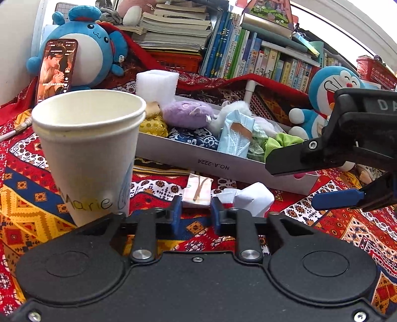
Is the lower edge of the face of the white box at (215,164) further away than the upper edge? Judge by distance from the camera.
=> Yep
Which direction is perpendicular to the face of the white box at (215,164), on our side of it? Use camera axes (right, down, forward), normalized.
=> [-0.10, 0.54, -0.84]
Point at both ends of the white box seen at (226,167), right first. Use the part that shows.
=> (314,190) and (136,143)
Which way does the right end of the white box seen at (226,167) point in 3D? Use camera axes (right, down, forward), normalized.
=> [0.96, 0.26, 0.05]
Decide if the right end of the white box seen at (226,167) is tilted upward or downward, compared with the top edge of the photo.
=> Down
